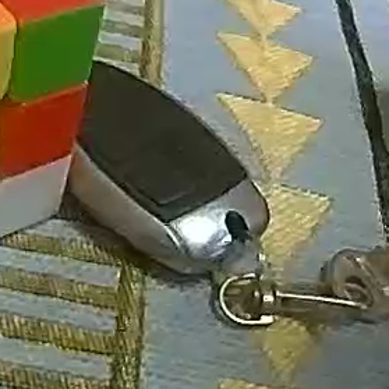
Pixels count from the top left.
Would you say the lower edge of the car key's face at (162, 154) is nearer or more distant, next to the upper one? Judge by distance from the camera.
Nearer.

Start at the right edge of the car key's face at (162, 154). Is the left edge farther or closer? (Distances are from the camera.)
Closer.

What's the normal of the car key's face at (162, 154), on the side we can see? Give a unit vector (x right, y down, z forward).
x=0.24, y=-0.66, z=-0.71

